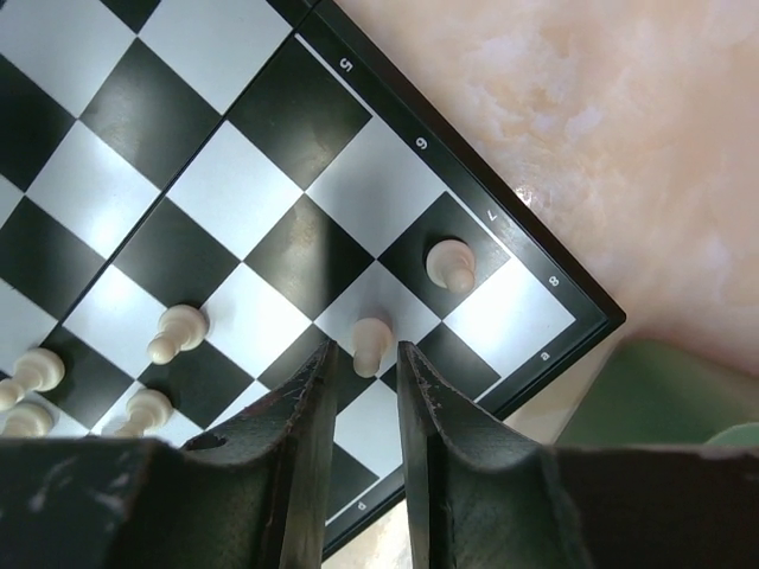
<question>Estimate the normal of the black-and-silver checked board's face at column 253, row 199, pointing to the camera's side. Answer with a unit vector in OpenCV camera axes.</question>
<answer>(-0.01, 0.31, -0.95)</answer>
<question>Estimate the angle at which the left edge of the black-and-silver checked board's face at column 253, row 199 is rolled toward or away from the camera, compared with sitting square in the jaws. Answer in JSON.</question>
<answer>{"direction": "away", "degrees": 1}</answer>
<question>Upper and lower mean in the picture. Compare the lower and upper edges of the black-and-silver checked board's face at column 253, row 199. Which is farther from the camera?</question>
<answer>lower</answer>
